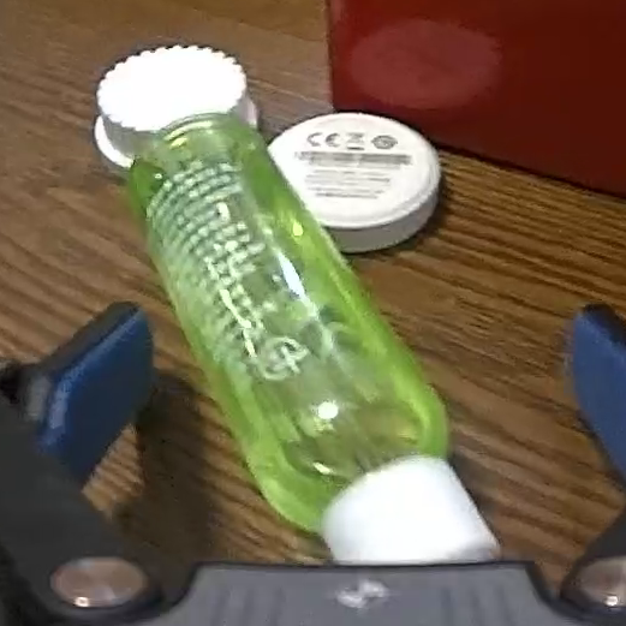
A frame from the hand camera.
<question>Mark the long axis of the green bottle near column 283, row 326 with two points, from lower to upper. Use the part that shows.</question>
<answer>column 441, row 588 and column 136, row 54</answer>
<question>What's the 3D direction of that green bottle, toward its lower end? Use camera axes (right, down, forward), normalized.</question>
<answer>[0.42, 0.70, -0.58]</answer>
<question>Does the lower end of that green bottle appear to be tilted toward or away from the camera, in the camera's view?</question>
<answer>Toward.</answer>
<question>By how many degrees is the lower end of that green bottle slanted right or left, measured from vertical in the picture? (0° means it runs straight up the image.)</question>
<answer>30° right.</answer>
